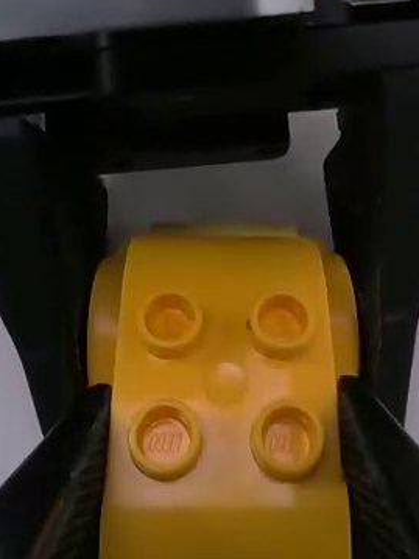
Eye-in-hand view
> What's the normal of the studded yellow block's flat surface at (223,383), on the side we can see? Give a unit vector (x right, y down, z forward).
[-0.02, -0.47, -0.88]
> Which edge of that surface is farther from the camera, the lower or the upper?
the upper edge
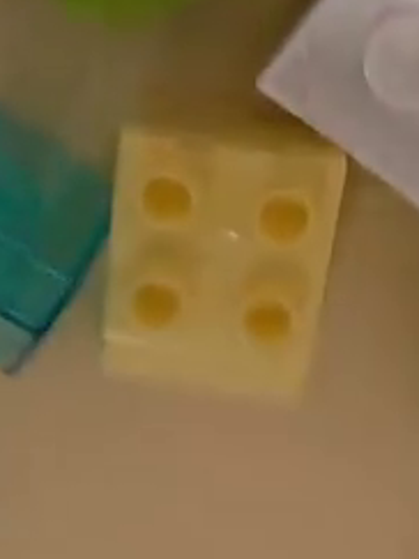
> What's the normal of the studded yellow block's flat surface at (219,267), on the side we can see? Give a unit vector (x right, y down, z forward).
[-0.10, 0.39, -0.91]
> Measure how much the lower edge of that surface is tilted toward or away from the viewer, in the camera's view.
away from the viewer by 23 deg
